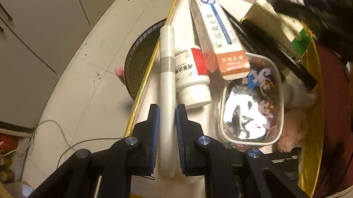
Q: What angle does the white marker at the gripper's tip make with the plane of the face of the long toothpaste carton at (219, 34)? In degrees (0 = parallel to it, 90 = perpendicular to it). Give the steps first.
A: Ends: upper (166, 24); lower (169, 178)
Axis, lower to upper (right, down, forward): [-0.03, -0.98, 0.20]
Other normal: [-0.06, -0.39, -0.92]
Result: 11 degrees.
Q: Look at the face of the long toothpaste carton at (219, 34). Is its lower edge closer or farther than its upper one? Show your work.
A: Normal (right, down, forward): [-0.06, -0.39, -0.92]
Result: Closer.
